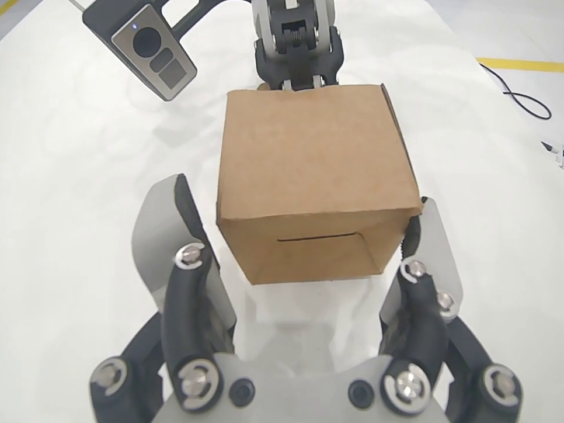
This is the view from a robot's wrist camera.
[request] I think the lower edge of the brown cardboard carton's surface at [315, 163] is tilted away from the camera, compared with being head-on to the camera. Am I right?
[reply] No
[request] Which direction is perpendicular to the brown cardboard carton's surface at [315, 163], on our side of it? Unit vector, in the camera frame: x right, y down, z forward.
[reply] x=-0.04, y=-0.53, z=-0.85
